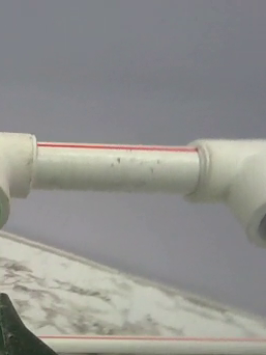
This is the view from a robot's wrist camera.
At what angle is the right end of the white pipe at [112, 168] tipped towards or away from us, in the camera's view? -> 20 degrees away from us.
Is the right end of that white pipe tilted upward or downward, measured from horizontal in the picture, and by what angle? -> 3 degrees downward.
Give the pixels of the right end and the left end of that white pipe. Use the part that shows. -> [199, 173] and [33, 163]
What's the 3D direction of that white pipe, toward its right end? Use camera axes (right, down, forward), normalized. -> (0.93, 0.08, 0.37)
